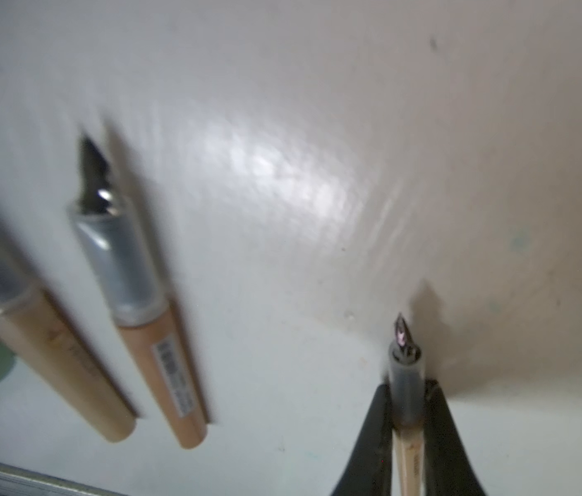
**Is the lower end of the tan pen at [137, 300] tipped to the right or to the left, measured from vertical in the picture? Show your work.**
Ends: lower [196, 445]; upper [70, 137]
Result: To the right.

